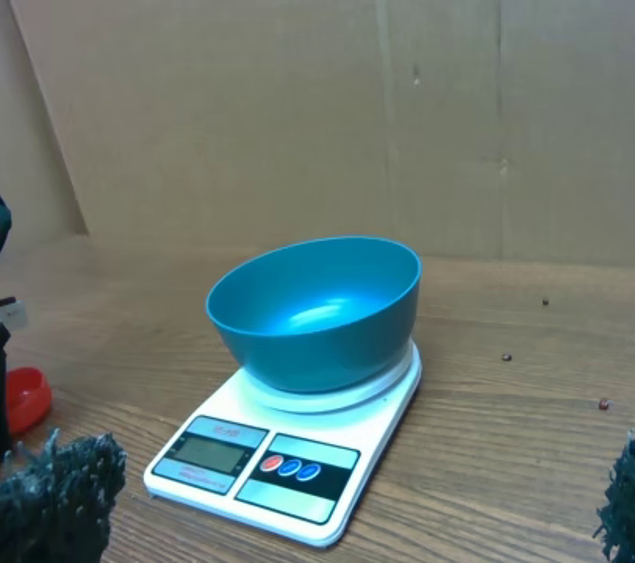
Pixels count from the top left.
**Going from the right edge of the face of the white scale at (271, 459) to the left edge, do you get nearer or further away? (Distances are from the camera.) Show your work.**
Normal (right, down, forward): [-0.22, -0.84, -0.49]
Result: further away

